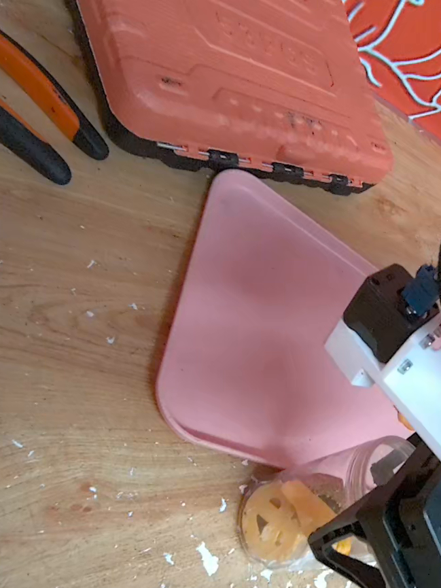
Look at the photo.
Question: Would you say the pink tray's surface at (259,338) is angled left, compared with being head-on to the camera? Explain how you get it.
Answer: Normal (right, down, forward): x=0.47, y=-0.41, z=-0.78
Result: No

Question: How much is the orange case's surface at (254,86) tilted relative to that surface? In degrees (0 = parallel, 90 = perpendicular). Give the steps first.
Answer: Normal (right, down, forward): x=0.46, y=-0.42, z=-0.78
Other normal: x=0.47, y=-0.41, z=-0.78
Result: 1°

